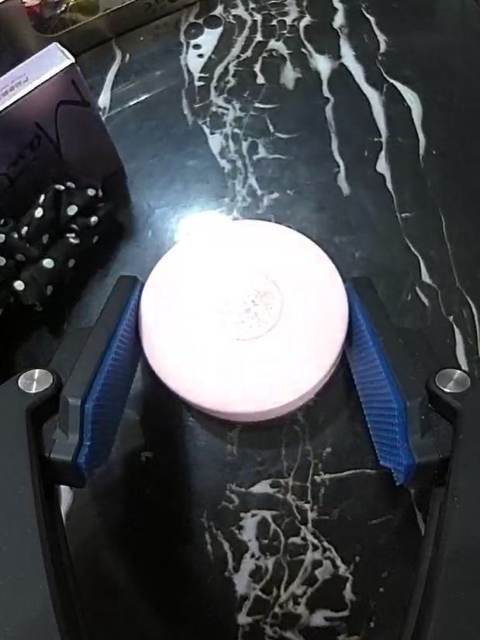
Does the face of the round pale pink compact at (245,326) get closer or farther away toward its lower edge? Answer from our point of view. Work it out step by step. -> Normal (right, down, forward): [-0.10, -0.32, -0.94]
Result: closer
